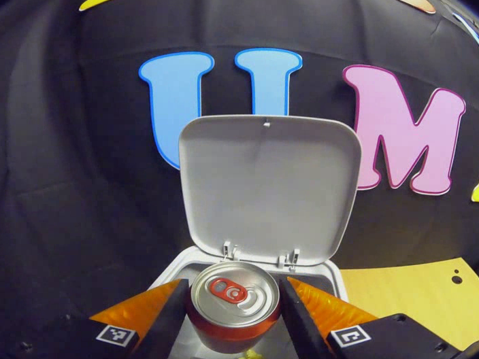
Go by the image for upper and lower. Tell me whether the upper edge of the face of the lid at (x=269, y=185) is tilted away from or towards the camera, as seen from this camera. towards
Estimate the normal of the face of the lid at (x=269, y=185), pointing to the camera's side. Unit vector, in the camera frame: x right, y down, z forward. [-0.18, 0.39, -0.90]
